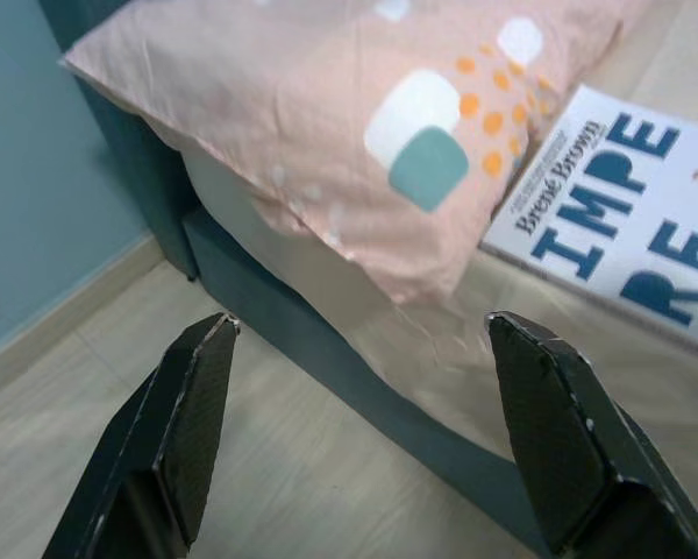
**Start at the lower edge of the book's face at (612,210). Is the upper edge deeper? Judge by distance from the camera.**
Yes

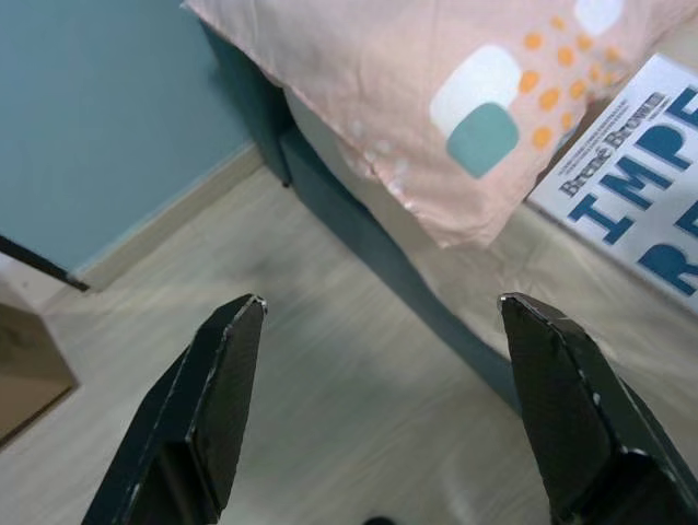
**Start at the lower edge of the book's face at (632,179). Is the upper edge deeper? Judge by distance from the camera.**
Yes

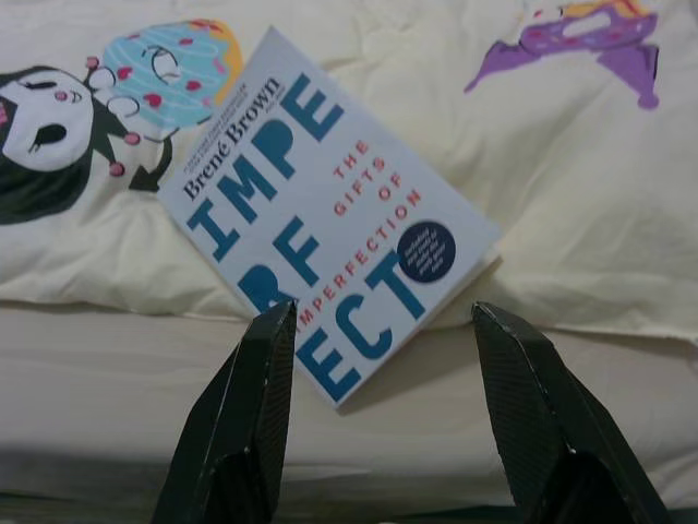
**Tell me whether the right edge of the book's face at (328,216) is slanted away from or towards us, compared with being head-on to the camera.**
Towards

